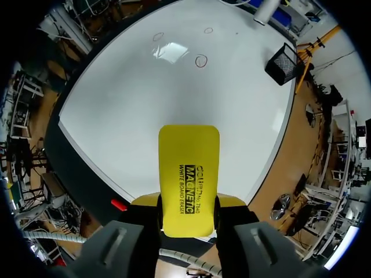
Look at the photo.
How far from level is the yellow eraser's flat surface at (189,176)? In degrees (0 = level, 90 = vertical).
1 deg

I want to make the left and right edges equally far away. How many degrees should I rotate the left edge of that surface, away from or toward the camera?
turn it 3 deg away from the camera

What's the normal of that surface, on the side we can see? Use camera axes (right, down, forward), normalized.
x=0.02, y=-0.07, z=-1.00

